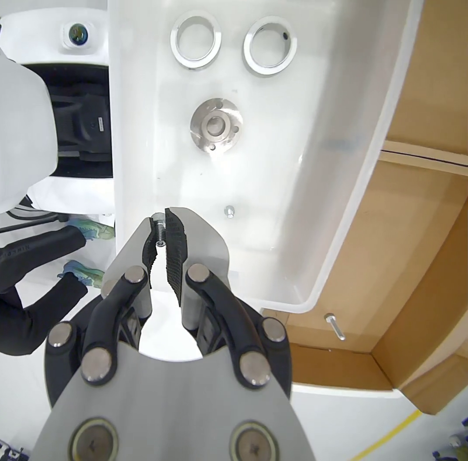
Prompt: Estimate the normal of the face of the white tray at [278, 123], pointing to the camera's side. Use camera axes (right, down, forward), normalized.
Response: [0.04, 0.45, -0.89]

